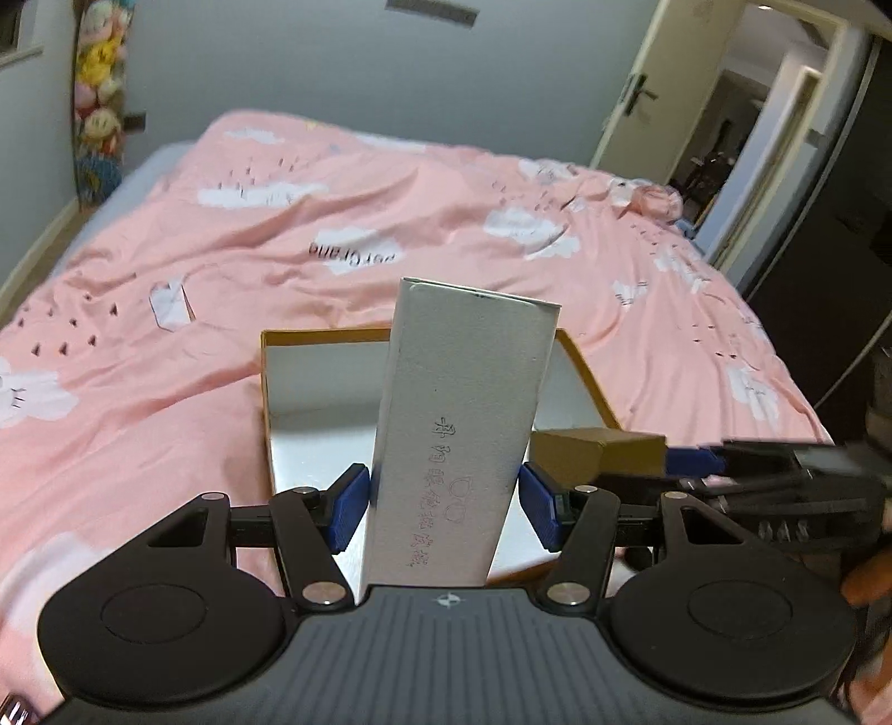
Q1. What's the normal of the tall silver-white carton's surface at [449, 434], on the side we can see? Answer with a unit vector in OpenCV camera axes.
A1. (0.02, 0.22, -0.97)

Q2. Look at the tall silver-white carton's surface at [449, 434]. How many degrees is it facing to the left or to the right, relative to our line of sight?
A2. 2° right

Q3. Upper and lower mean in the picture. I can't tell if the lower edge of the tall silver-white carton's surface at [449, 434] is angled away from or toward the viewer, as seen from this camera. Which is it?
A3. away

